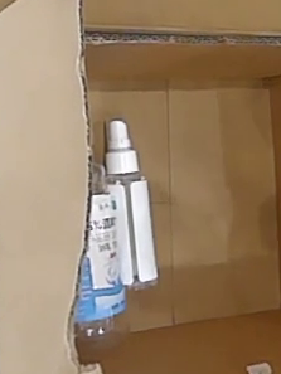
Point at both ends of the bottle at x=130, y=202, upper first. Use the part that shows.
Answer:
x=116, y=119 and x=145, y=287
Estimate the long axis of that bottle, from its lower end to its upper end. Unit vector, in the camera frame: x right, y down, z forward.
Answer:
x=-0.17, y=-0.99, z=0.01
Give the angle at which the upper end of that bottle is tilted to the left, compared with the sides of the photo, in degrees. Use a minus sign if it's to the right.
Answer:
10
